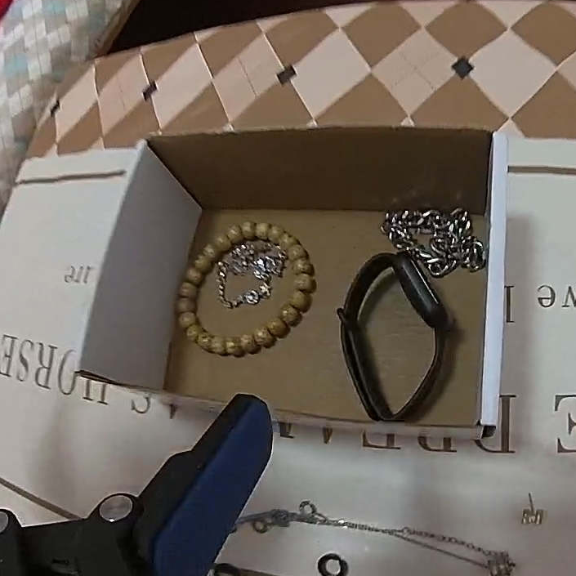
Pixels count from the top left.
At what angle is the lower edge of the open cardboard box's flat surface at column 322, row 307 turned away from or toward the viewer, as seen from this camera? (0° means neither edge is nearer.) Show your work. Normal (right, down, forward): [-0.35, -0.34, -0.88]
Result: 18° toward
